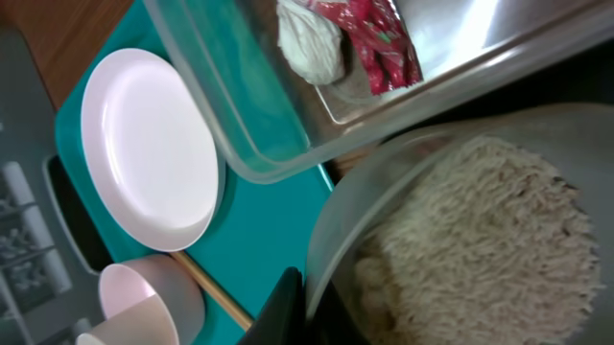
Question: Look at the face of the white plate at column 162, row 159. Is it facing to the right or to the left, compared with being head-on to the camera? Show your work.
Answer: Normal (right, down, forward): (-0.41, 0.22, -0.88)
Result: left

